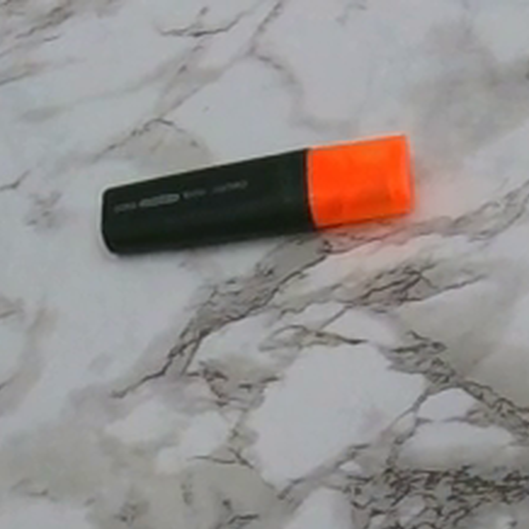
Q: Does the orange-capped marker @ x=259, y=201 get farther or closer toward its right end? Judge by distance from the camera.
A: Closer
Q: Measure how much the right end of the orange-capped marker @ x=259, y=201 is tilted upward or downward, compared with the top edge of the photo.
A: 10 degrees upward
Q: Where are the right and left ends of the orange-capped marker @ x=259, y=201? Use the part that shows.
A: x=414, y=172 and x=101, y=230
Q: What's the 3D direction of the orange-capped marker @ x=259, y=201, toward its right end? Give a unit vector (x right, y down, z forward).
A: (0.95, -0.17, -0.26)
